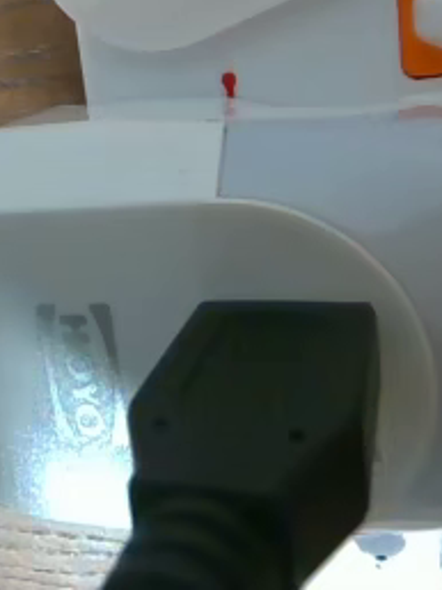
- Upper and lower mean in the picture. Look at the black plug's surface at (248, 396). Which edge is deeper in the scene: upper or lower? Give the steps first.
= Normal (right, down, forward): [-0.07, -0.94, -0.34]
Result: upper
